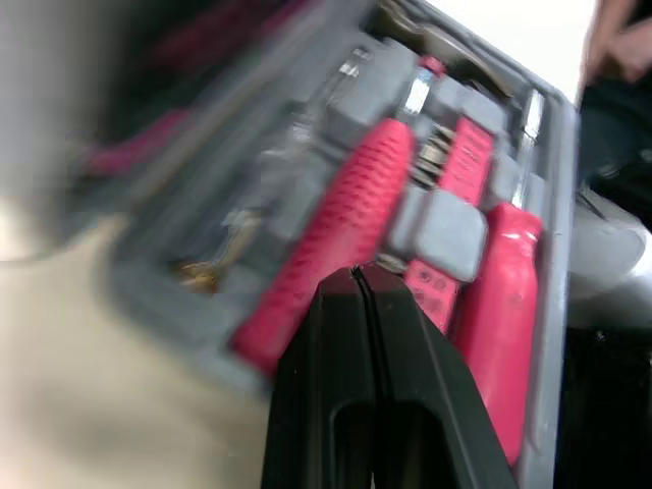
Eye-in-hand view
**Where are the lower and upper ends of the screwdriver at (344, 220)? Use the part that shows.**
(252, 364) and (441, 68)

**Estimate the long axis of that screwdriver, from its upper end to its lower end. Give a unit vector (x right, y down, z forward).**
[-0.46, 0.70, -0.55]

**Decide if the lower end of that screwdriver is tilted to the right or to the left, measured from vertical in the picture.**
to the left

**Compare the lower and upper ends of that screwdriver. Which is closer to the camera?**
the lower end

